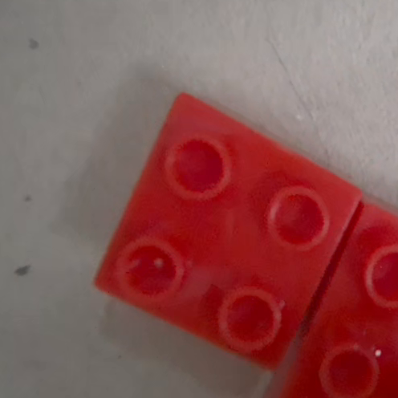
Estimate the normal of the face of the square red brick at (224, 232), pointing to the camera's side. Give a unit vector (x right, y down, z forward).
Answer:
(-0.17, 0.11, -0.98)
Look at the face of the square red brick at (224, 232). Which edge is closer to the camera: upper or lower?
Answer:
the upper edge
